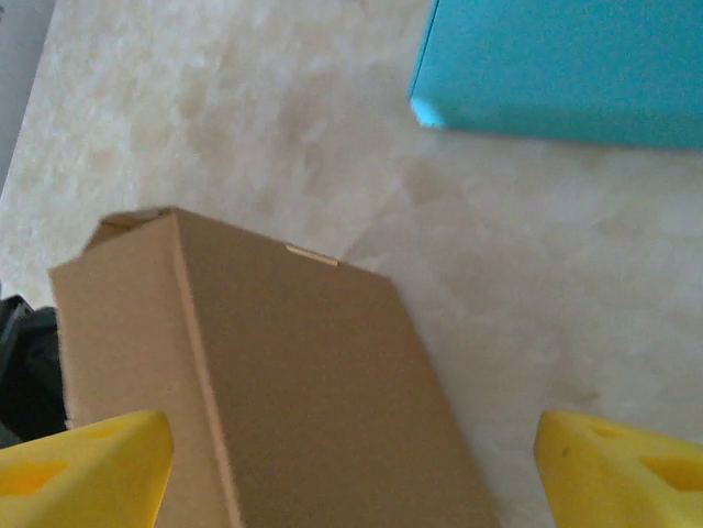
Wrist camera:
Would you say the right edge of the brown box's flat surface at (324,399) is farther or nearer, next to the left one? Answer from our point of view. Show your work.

Normal (right, down, forward): (0.76, -0.51, -0.40)
Result: farther

